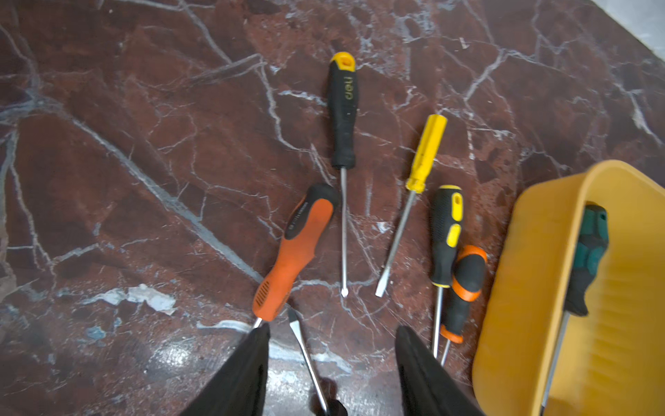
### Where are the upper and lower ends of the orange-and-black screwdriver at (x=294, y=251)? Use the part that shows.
(x=327, y=184) and (x=257, y=328)

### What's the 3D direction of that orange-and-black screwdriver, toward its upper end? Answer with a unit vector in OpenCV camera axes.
[0.46, -0.89, 0.03]

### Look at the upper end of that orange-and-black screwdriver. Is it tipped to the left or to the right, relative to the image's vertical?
right

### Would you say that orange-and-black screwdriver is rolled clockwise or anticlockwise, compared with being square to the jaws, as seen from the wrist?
clockwise

